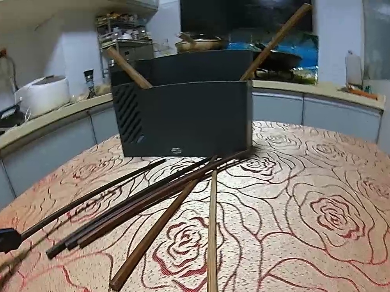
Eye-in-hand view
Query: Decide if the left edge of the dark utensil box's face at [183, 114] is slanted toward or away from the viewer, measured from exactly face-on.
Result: away from the viewer
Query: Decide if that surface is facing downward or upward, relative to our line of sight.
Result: downward
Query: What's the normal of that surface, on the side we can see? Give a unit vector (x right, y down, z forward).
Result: (-0.34, 0.32, -0.88)
